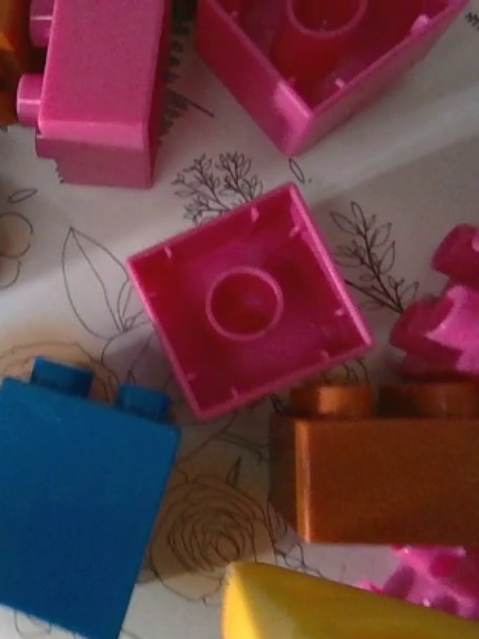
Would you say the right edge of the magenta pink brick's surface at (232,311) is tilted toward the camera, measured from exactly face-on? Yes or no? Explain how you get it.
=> Normal (right, down, forward): x=0.23, y=-0.25, z=-0.94
Result: No.
